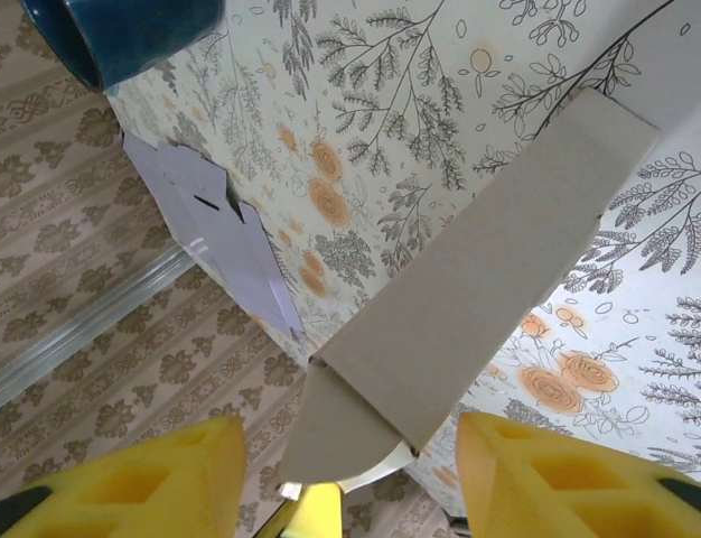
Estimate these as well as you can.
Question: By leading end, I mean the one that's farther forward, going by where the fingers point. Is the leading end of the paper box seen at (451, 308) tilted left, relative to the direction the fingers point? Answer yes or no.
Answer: no

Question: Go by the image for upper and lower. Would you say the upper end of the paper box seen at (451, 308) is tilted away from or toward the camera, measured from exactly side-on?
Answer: away

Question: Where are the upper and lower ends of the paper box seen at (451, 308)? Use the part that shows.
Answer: (626, 109) and (290, 488)

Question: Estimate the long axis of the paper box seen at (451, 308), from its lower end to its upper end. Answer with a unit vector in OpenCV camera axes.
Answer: [0.68, -0.64, 0.36]

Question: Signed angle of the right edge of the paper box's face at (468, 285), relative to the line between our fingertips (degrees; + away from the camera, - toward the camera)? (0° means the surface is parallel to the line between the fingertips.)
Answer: 8

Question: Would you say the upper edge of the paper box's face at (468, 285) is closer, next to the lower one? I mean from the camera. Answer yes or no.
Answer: no

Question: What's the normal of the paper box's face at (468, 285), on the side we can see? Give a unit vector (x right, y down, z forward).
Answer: [0.14, -0.40, -0.91]

